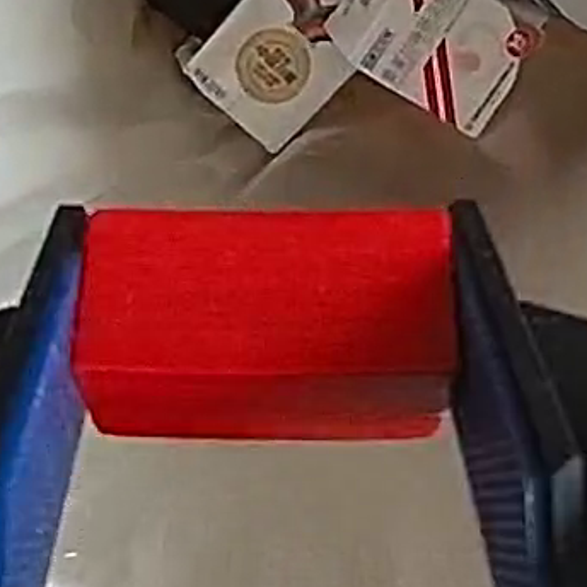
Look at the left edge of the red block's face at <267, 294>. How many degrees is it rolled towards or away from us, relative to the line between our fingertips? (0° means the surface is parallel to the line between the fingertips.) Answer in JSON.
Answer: {"direction": "away", "degrees": 1}
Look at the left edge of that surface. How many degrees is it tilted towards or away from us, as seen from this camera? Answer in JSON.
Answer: {"direction": "none", "degrees": 0}
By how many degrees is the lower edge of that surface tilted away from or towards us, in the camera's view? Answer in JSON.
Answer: {"direction": "towards", "degrees": 23}
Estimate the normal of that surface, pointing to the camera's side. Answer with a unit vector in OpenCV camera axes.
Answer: (0.02, -0.39, -0.92)
